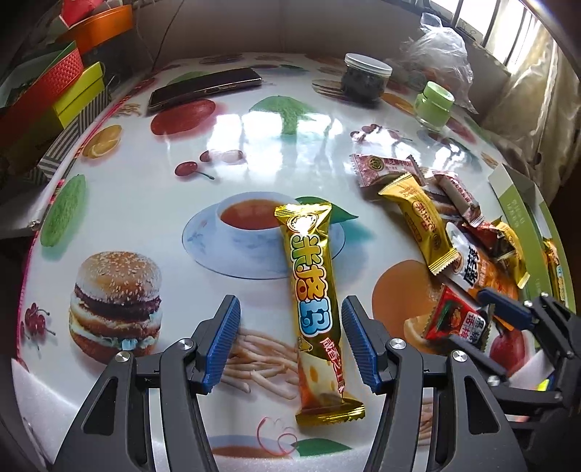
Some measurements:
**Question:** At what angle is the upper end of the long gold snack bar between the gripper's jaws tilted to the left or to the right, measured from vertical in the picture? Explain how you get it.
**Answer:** Ends: upper (303, 202); lower (325, 424)
Result: 6 degrees left.

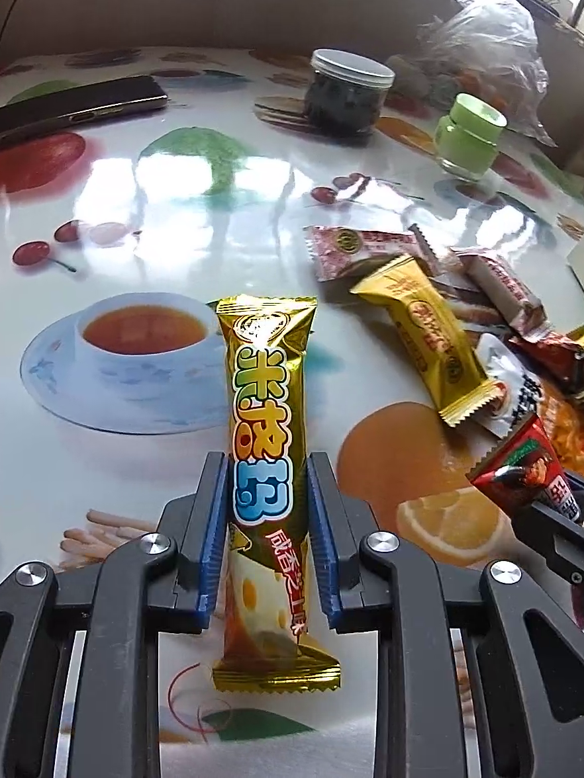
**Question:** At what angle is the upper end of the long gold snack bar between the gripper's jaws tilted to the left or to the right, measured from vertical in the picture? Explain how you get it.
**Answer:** Ends: upper (267, 294); lower (269, 692)
Result: 0 degrees.

